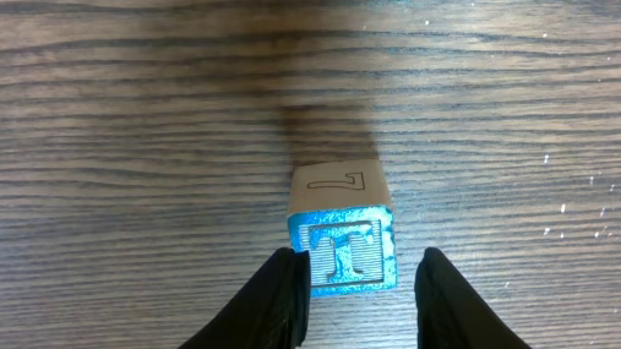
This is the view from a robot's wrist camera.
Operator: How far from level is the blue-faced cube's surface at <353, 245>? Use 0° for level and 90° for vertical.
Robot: 17°.
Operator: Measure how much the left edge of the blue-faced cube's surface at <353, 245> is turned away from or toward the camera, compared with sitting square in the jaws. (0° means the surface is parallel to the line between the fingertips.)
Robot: Toward the camera by 7°.
